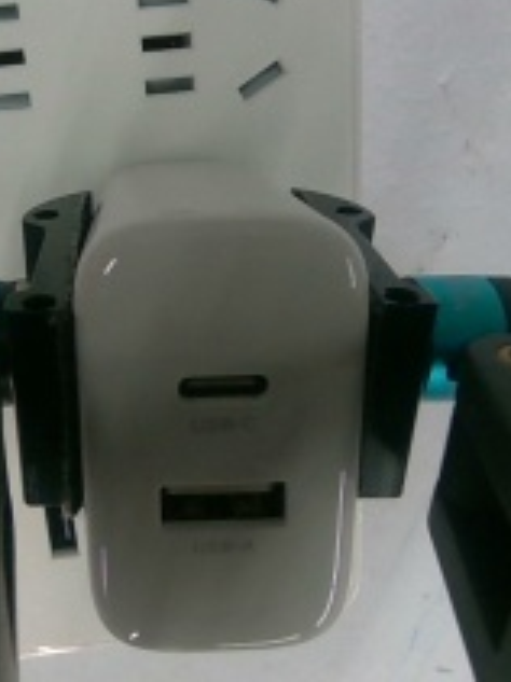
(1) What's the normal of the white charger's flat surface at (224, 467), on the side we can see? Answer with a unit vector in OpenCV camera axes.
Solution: (0.16, 0.40, -0.90)
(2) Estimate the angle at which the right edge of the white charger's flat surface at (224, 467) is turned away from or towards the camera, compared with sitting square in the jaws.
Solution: 0°.
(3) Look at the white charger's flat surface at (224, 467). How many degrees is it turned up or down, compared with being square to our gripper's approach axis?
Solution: Down by 2°.
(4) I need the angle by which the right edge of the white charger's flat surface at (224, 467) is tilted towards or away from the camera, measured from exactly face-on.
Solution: Away by 8°.
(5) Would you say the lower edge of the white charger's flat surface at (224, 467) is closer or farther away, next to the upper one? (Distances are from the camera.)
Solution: Farther away.
